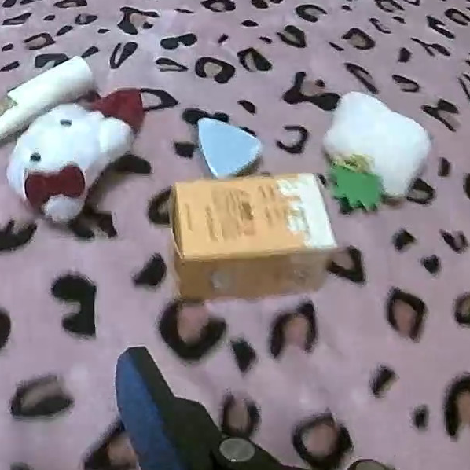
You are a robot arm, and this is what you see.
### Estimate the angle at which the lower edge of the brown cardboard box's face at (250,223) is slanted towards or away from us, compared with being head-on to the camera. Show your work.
Normal (right, down, forward): x=0.11, y=-0.53, z=-0.84
Result: towards by 33 deg

